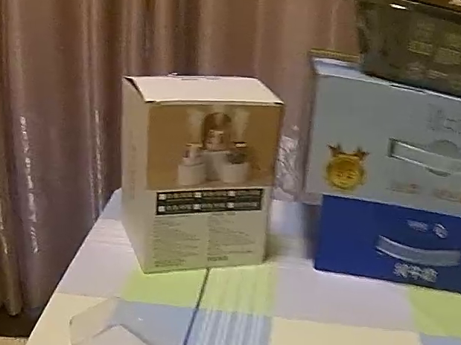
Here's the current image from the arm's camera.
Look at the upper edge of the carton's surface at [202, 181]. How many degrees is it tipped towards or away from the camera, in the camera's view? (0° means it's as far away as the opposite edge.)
22 deg towards
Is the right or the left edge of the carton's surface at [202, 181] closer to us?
Left
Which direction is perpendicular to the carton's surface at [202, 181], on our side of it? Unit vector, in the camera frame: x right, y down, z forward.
(0.30, 0.35, -0.88)
